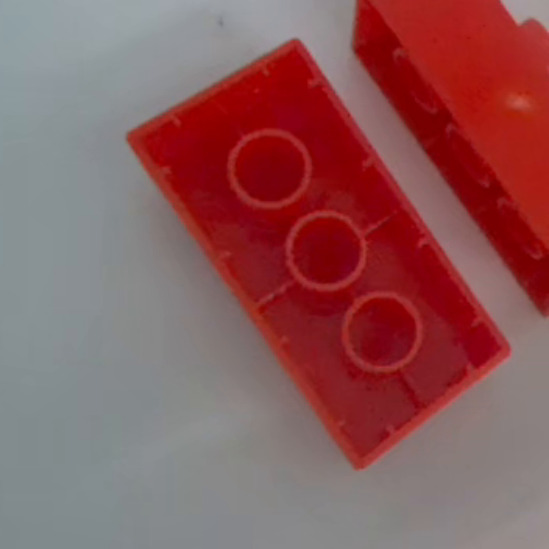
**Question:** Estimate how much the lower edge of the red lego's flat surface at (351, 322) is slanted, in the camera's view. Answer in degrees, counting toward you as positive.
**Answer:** 11

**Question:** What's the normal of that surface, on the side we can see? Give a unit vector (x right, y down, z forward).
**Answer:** x=-0.01, y=-0.22, z=-0.97

